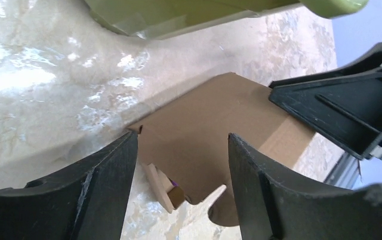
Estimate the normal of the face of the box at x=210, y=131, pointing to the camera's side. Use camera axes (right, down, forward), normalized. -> x=-0.10, y=-0.77, z=-0.63
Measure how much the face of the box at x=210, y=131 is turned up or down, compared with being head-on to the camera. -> 48° up.
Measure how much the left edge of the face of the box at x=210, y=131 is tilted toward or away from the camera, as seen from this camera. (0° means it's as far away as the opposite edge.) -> 4° away from the camera.
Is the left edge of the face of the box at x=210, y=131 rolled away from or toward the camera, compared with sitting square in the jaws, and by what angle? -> 6° away from the camera.
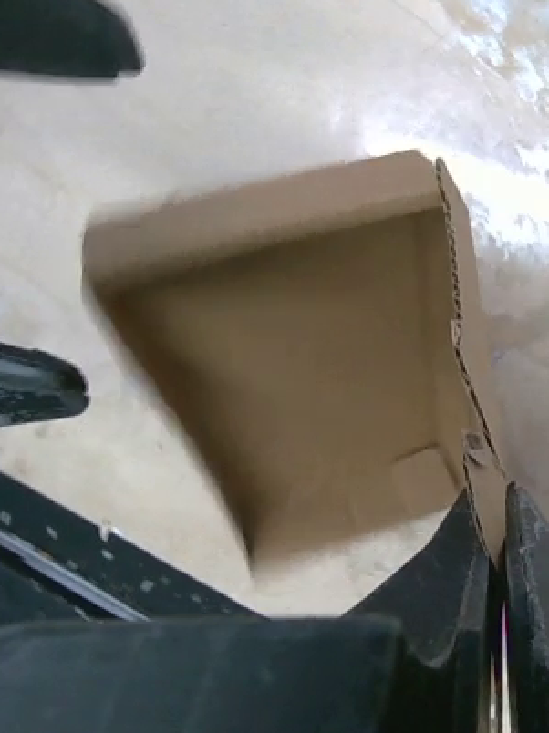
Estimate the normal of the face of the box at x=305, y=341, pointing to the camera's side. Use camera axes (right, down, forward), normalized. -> x=0.27, y=0.70, z=-0.66
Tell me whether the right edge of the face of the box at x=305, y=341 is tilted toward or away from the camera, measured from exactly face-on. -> Away from the camera.
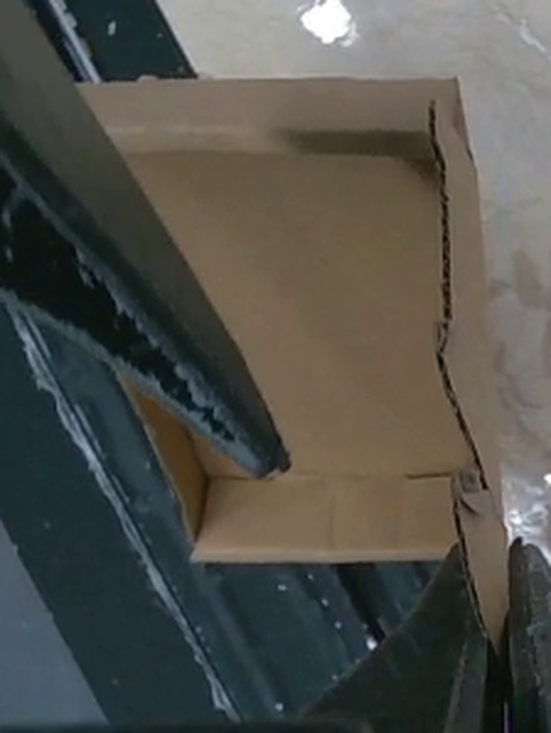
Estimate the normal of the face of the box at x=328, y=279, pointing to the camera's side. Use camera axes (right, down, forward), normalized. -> x=-0.05, y=0.82, z=-0.58
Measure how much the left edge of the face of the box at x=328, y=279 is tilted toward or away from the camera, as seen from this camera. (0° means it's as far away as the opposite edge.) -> 3° away from the camera.
